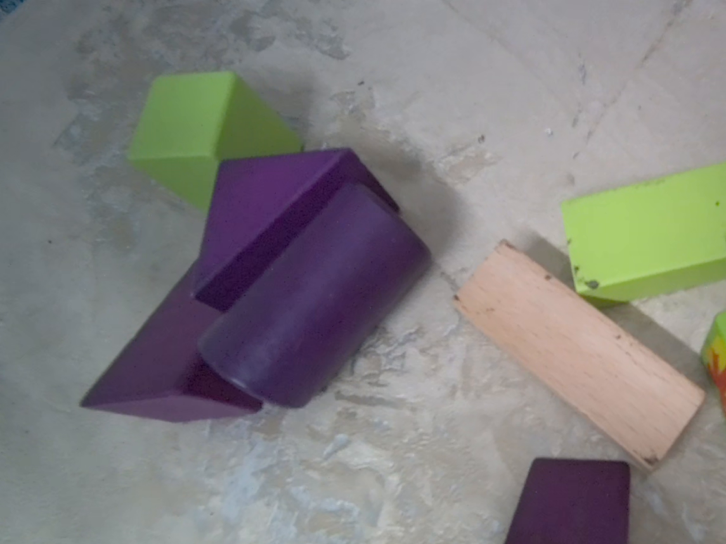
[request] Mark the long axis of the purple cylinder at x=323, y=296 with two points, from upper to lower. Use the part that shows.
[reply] x=393, y=210 and x=244, y=391
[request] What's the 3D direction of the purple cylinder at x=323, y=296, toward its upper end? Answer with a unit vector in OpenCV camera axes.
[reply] x=0.63, y=-0.78, z=-0.02
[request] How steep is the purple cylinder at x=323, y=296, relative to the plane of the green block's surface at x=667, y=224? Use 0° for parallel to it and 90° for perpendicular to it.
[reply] 2°.
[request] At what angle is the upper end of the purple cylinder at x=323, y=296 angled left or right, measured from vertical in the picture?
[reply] Right by 40°.
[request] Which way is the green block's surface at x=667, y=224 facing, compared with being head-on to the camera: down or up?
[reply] Up.
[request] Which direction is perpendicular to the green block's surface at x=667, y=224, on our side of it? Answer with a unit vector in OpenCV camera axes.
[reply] x=-0.52, y=-0.44, z=-0.73
